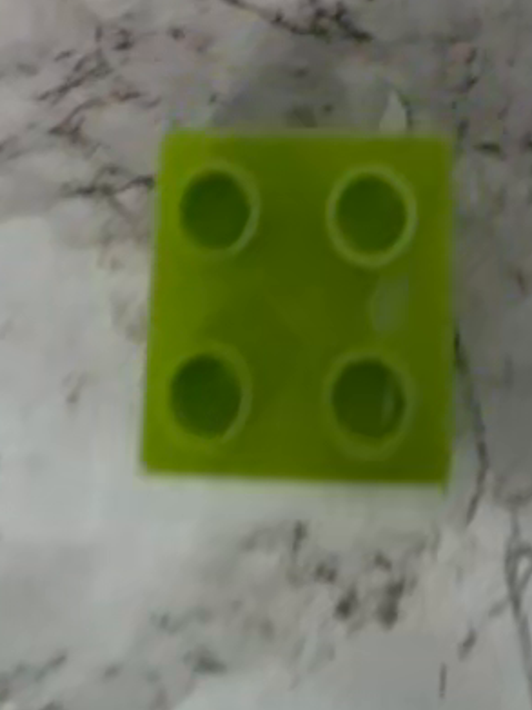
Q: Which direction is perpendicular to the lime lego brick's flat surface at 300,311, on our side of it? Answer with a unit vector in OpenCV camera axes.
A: [-0.08, 0.14, -0.99]
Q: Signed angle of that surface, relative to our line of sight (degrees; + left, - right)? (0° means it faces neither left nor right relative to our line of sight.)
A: 3
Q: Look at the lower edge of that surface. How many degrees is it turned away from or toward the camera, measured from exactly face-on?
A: 7 deg away.
